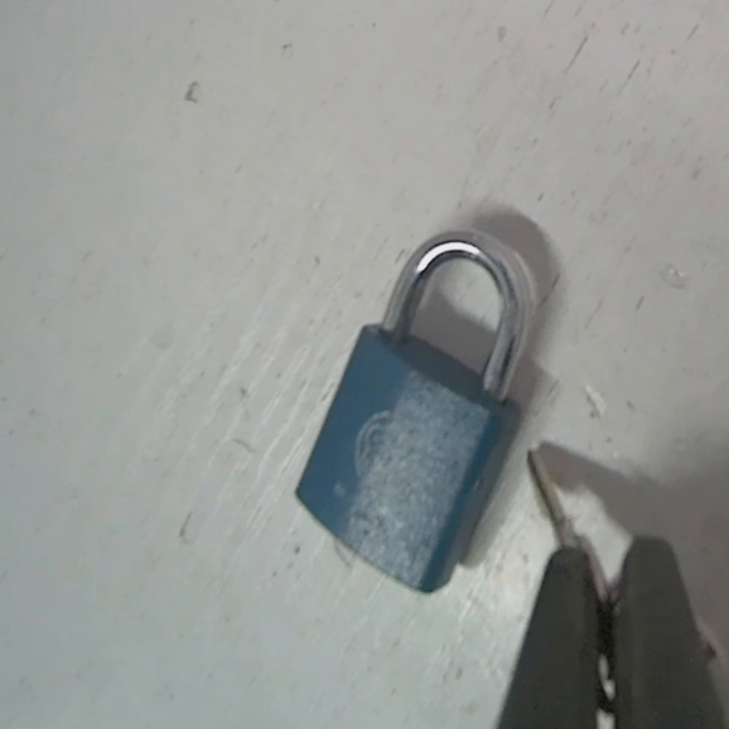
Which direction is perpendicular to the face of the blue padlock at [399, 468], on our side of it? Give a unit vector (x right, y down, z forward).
x=-0.55, y=0.02, z=-0.84
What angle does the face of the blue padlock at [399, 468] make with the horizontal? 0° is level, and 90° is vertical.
3 degrees
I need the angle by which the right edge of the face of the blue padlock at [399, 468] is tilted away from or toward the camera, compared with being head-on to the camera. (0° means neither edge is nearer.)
Toward by 31 degrees
